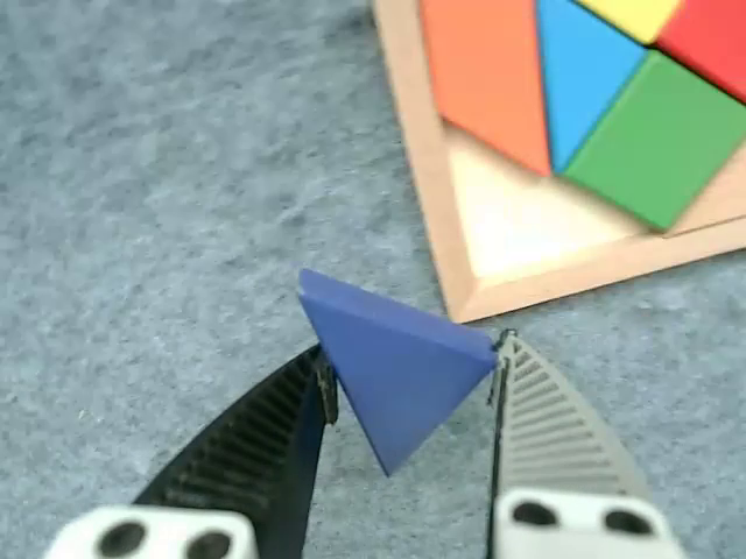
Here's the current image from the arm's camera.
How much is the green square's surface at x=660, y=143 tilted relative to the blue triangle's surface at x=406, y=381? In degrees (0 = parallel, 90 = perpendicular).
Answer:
6 deg
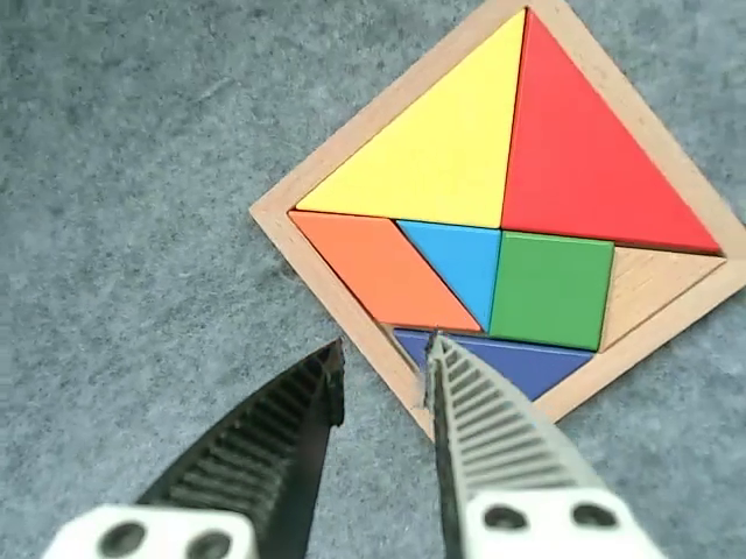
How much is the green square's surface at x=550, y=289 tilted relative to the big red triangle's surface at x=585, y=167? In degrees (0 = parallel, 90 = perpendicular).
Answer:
1 deg
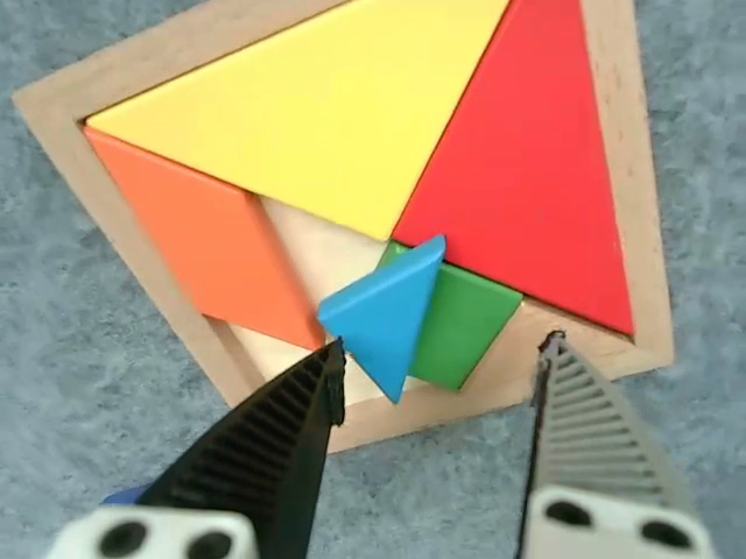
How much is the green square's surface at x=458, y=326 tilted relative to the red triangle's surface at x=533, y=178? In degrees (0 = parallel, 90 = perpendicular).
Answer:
2 deg
